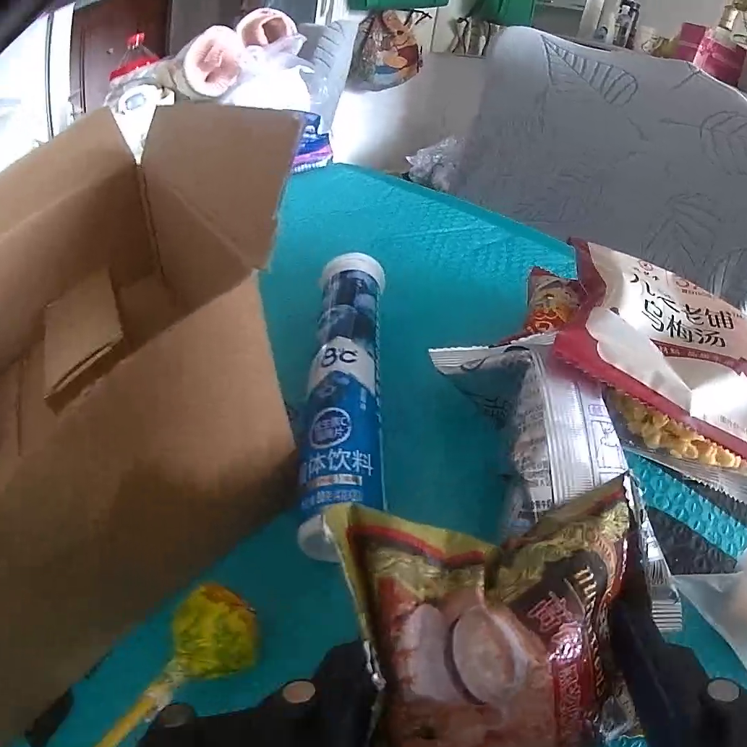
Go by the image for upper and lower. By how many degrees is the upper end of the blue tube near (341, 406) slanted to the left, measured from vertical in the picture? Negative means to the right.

-4

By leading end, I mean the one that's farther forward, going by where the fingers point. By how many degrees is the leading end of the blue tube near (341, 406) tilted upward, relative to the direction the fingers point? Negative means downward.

45

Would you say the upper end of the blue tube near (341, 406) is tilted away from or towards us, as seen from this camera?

away from us

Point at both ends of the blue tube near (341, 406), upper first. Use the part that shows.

(359, 252) and (337, 561)

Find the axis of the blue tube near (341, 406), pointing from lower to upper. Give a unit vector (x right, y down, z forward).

x=0.01, y=-0.69, z=0.72

